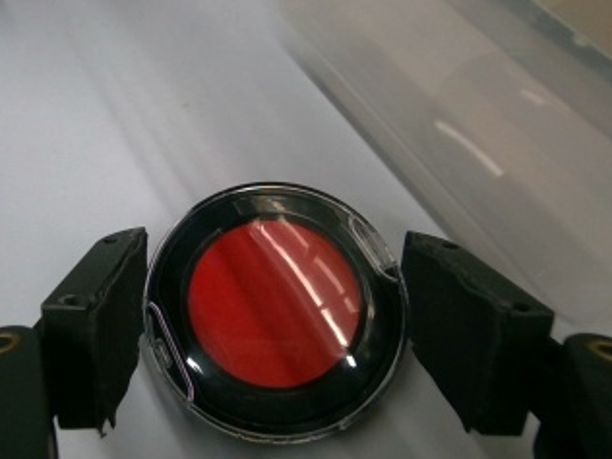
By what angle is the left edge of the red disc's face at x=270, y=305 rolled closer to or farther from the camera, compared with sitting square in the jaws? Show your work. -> Normal (right, down, forward): x=0.13, y=-0.35, z=-0.93
Line between the fingertips: x=0.98, y=0.00, z=0.18
Result: 2° farther
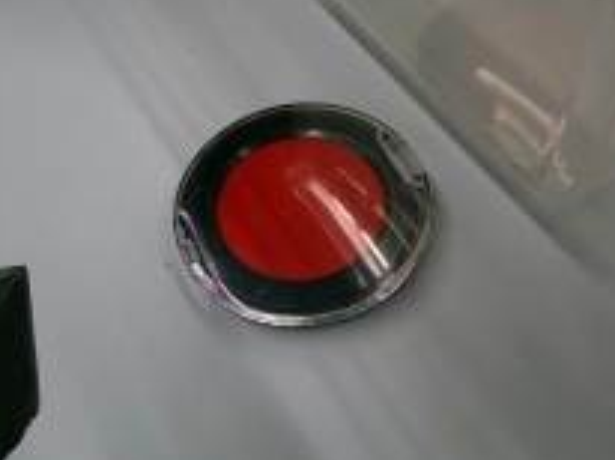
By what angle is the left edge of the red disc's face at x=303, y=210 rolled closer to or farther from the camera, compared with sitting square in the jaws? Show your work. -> Normal (right, down, forward): x=-0.06, y=-0.48, z=-0.87
Line between the fingertips: x=1.00, y=0.01, z=0.04
Result: 6° farther
